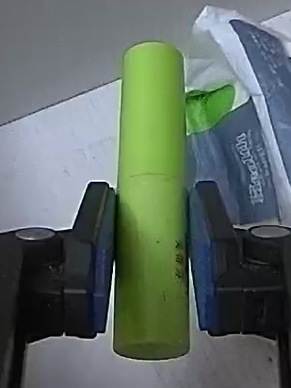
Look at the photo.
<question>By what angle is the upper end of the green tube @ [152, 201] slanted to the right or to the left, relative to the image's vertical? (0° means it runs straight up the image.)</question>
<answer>1° right</answer>
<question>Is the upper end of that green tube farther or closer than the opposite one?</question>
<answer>farther</answer>
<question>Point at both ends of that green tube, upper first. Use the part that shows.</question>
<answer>[155, 42] and [149, 359]</answer>
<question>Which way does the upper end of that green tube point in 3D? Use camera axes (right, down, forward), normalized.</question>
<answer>(0.02, -0.88, 0.47)</answer>
